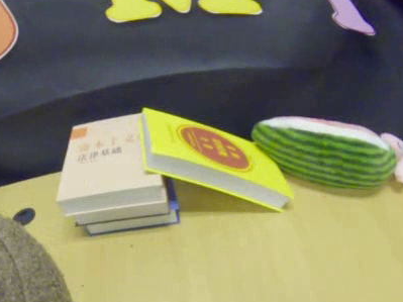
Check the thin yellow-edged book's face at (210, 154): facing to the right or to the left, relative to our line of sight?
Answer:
Right
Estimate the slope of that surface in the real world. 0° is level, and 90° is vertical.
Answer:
31 degrees
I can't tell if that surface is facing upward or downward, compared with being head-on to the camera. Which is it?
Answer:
Up
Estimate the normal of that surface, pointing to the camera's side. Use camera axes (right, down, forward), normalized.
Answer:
x=0.42, y=-0.79, z=-0.45
